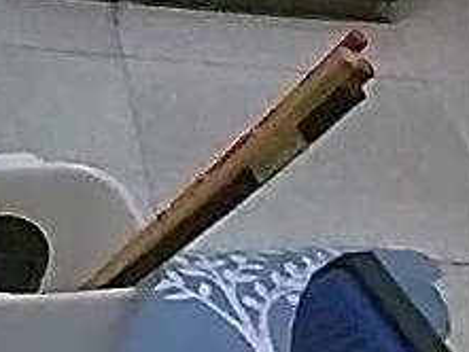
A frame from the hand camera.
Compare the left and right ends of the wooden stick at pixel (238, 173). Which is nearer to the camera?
right
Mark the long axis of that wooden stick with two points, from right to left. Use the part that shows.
(375, 48) and (96, 292)
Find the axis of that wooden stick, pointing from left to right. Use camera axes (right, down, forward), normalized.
(0.66, -0.56, -0.51)
